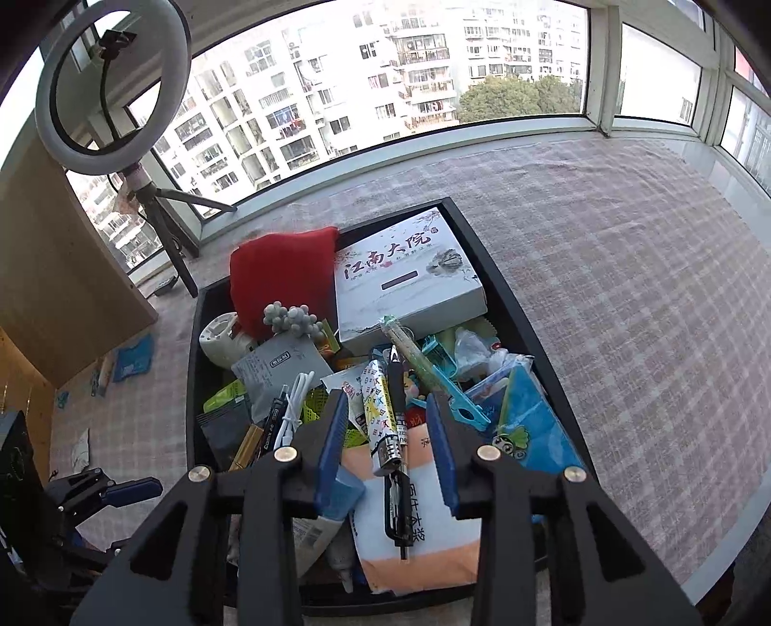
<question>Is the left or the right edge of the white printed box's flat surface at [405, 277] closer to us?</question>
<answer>right</answer>
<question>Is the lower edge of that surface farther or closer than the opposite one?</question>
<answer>closer</answer>
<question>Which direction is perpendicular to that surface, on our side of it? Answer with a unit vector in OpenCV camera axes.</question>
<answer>[-0.38, -0.55, -0.75]</answer>
